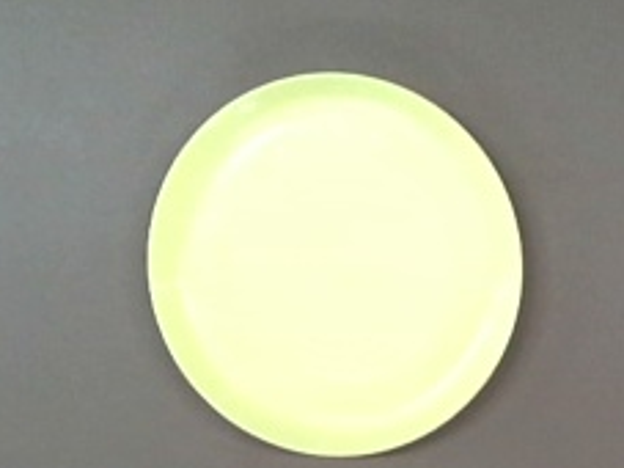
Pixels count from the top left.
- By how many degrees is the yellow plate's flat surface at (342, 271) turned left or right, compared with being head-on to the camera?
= left by 8°
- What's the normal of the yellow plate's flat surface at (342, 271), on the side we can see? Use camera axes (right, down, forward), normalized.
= (-0.16, -0.02, -0.99)
